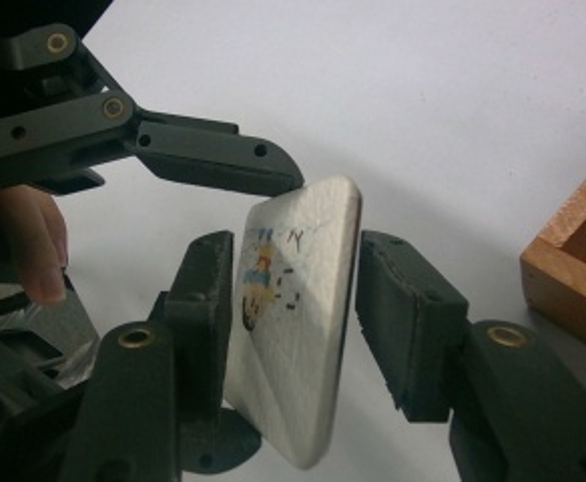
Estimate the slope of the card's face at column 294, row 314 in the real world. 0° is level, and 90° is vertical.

33°

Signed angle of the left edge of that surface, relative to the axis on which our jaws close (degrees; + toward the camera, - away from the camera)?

-65

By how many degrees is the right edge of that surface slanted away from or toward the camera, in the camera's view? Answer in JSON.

{"direction": "toward", "degrees": 61}

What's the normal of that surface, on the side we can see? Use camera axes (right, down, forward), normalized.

(-0.86, -0.20, -0.46)

